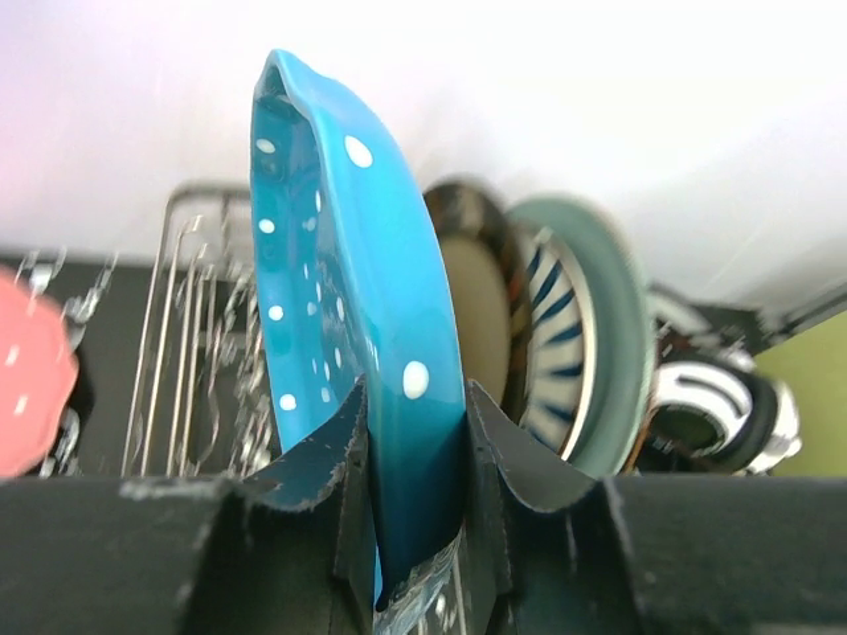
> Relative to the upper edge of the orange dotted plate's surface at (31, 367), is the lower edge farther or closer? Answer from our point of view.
closer
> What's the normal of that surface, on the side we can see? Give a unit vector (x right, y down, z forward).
x=0.18, y=-0.42, z=-0.89
